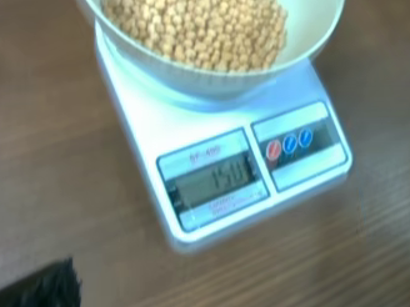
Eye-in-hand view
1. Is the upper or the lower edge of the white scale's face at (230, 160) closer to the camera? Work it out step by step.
Normal (right, down, forward): [0.18, -0.18, -0.97]
Result: Lower
